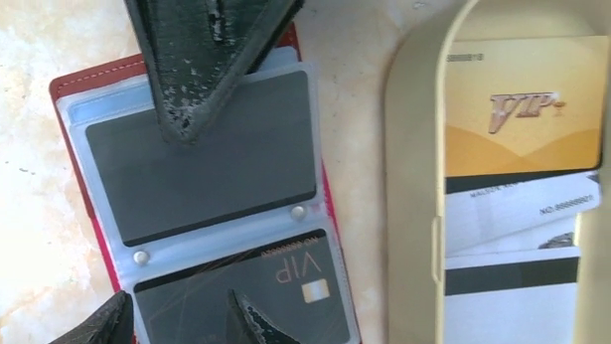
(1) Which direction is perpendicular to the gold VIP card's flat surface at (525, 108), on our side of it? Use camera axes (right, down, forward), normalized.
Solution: x=0.33, y=0.02, z=-0.95
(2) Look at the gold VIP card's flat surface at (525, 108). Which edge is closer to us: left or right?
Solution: the left edge
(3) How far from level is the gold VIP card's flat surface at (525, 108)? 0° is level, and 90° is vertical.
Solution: 1°
